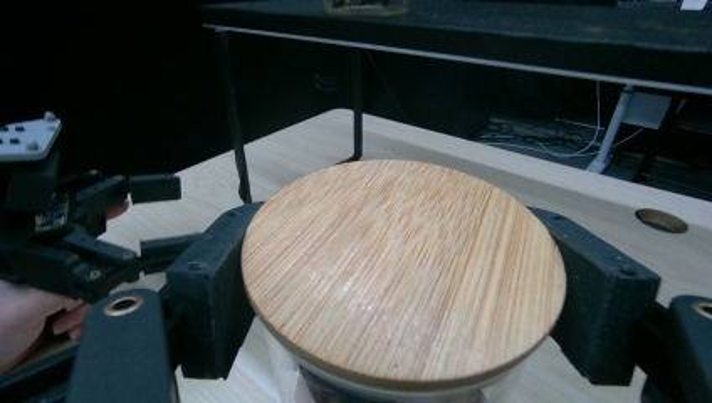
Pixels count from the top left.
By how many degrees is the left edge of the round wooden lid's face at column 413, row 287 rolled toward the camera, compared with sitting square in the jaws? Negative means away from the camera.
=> 0
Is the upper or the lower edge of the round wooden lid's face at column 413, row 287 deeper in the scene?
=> upper
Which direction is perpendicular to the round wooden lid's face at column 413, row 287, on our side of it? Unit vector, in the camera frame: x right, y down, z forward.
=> [0.02, -0.80, -0.60]
